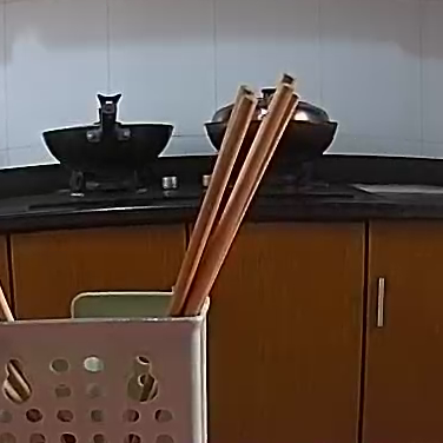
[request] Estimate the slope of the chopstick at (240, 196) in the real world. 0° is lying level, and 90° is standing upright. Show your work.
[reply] Ends: upper (296, 79); lower (187, 316)
Axis, lower to upper (right, down, forward): x=0.39, y=-0.89, z=-0.22
Up: x=-0.01, y=-1.00, z=-0.08
Result: 65 deg
